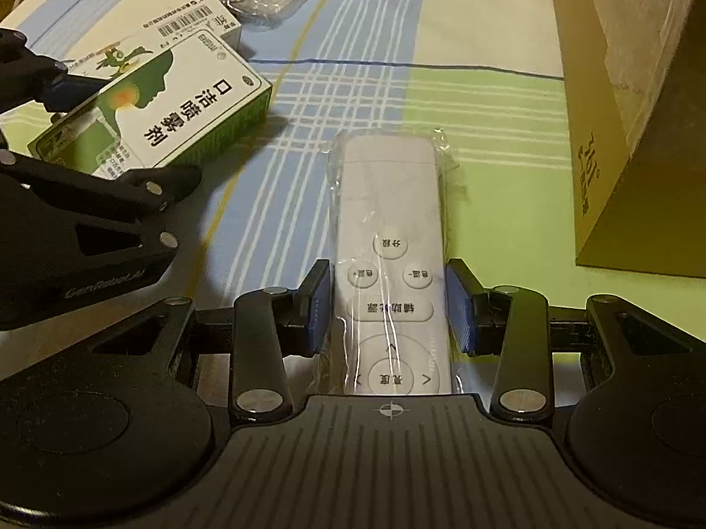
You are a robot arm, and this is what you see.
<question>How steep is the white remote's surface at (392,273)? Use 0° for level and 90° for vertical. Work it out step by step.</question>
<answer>Normal (right, down, forward): (-0.06, -0.46, -0.88)
Up: (-0.08, -0.48, -0.87)
Result: 2 degrees</answer>
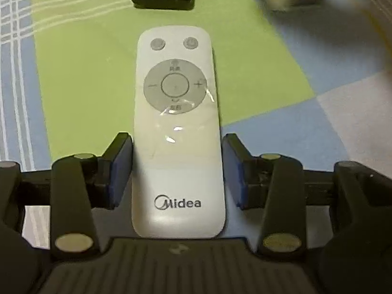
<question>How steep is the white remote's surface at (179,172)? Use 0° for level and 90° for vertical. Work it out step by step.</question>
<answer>Normal (right, down, forward): (0.05, -0.31, -0.95)
Up: (0.02, -0.32, -0.95)
Result: 2 degrees</answer>
